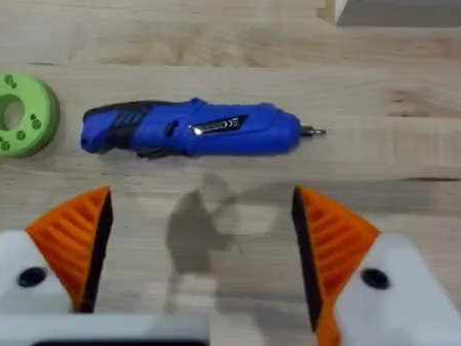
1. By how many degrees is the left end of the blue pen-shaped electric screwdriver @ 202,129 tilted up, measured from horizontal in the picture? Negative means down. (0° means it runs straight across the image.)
2
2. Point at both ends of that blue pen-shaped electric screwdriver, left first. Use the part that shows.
80,125 and 325,134
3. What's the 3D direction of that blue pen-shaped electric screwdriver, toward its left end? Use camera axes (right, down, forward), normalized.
x=-1.00, y=-0.05, z=0.06
